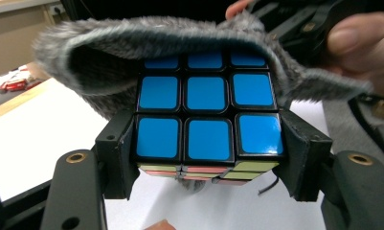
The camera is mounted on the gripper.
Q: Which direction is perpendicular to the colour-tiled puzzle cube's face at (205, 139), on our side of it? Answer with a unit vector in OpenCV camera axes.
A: x=-0.03, y=-0.39, z=-0.92
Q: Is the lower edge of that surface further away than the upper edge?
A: no
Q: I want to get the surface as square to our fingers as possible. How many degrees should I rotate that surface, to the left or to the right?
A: turn it right by 6 deg
